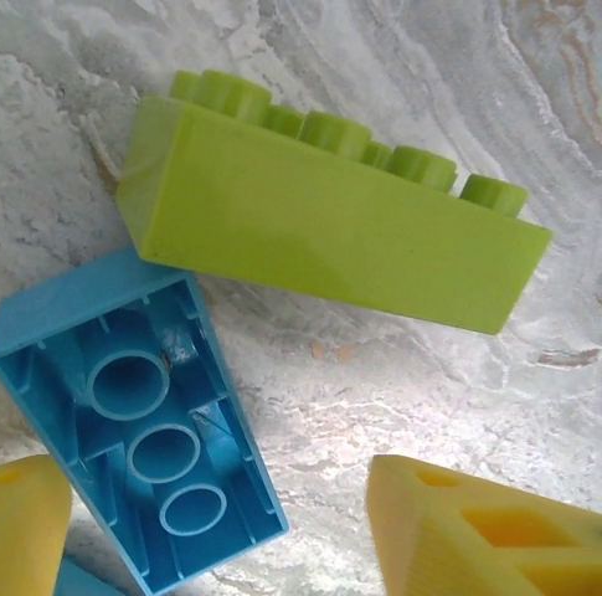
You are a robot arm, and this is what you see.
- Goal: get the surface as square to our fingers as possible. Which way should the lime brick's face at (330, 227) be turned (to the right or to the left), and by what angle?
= Turn it 16° left
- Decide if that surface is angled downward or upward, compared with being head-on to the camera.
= Down
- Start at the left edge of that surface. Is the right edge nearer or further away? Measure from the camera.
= Further away
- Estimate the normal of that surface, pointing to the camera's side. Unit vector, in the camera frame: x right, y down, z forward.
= x=0.42, y=0.40, z=-0.82
